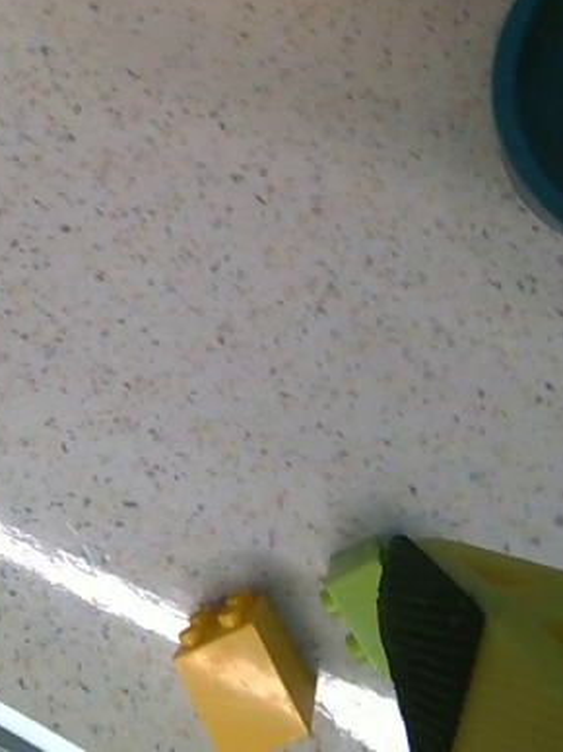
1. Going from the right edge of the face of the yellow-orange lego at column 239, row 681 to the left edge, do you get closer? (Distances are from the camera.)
no
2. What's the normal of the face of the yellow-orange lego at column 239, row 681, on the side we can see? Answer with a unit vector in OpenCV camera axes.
x=-0.10, y=0.05, z=-0.99
